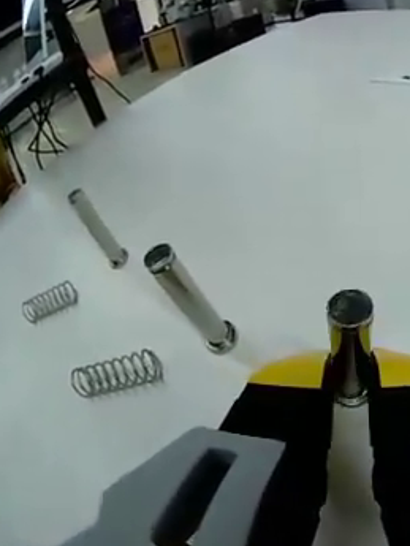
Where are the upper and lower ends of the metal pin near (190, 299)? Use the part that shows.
(152, 248) and (232, 349)
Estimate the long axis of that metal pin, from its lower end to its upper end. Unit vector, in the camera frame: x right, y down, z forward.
x=-0.40, y=-0.61, z=-0.68
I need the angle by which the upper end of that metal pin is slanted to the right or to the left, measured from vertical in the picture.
To the left by 38°.
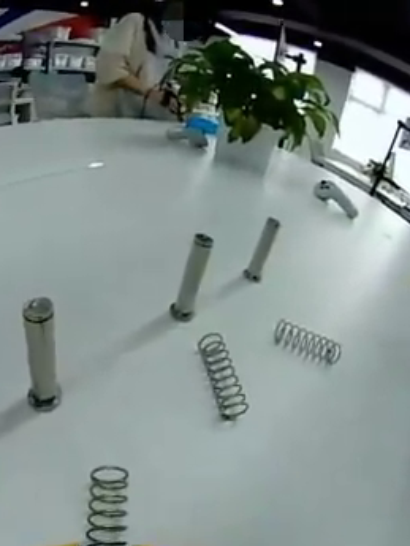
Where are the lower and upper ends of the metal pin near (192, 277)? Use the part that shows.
(179, 320) and (205, 234)
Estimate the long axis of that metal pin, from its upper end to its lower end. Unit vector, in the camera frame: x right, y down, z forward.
x=-0.28, y=0.82, z=0.49
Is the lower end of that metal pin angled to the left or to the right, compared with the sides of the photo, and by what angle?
To the left by 17°.
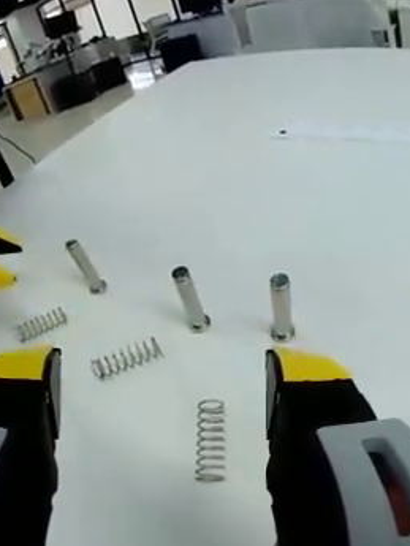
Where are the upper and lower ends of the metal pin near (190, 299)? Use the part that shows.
(178, 266) and (201, 331)
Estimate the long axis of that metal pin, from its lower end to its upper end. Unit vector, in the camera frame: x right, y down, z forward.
x=-0.20, y=-0.68, z=-0.71
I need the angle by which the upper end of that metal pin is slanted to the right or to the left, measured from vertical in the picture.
To the left by 20°.
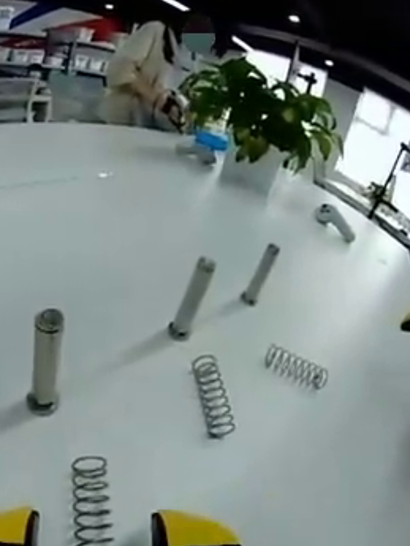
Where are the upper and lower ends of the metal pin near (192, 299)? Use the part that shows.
(208, 259) and (175, 339)
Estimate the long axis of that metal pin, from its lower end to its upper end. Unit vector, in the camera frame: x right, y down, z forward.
x=0.35, y=-0.82, z=-0.44
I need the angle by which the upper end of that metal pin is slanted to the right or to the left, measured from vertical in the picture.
To the right by 23°.
